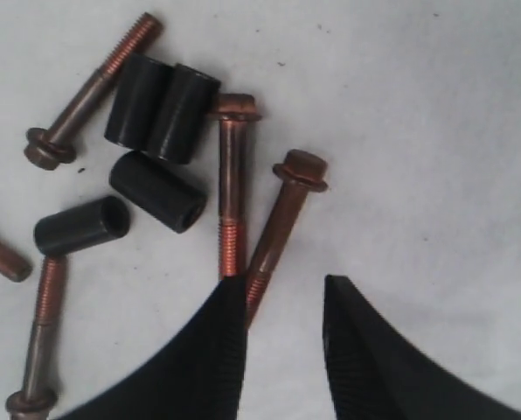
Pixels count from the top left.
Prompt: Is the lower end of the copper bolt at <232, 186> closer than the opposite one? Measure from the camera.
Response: no

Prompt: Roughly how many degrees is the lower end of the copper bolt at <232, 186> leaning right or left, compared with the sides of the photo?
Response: 0°

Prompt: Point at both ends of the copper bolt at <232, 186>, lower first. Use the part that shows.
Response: <232, 278> and <232, 93>

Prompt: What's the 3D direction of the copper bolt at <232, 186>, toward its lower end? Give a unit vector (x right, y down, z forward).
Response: (-0.01, 0.97, 0.26)

